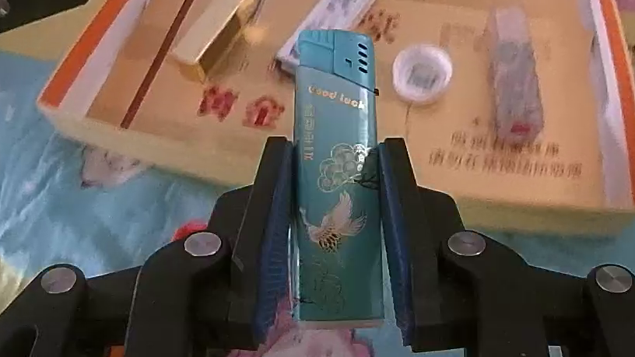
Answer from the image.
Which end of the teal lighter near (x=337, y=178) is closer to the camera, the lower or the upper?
The lower end.
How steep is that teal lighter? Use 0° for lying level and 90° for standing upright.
11°.
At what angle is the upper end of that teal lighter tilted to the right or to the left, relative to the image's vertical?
To the left by 1°.
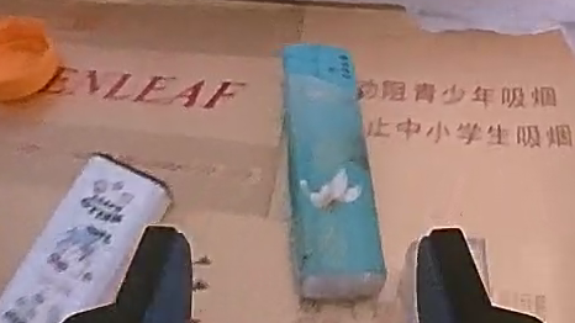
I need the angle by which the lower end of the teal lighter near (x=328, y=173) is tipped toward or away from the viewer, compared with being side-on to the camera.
Toward the viewer by 34°.
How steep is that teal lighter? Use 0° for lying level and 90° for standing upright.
2°.
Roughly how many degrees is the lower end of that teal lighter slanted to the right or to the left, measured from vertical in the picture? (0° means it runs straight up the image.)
To the right by 6°.
